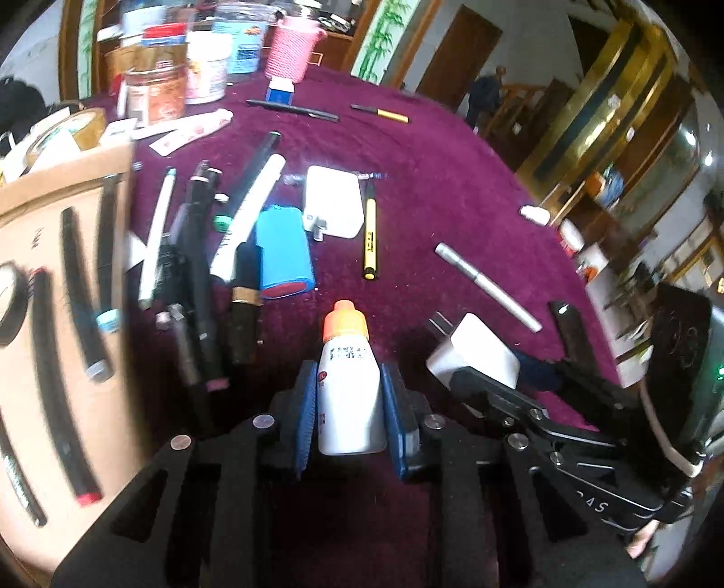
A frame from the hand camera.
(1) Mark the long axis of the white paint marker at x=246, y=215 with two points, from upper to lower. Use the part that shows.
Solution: x=281, y=156 and x=215, y=277
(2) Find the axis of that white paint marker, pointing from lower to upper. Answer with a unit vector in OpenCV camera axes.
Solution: x=0.09, y=-0.82, z=0.56
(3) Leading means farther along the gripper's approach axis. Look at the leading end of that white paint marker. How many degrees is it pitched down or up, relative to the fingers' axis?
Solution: 41 deg up
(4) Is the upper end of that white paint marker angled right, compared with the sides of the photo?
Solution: yes
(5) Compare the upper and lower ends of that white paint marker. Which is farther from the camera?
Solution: the upper end
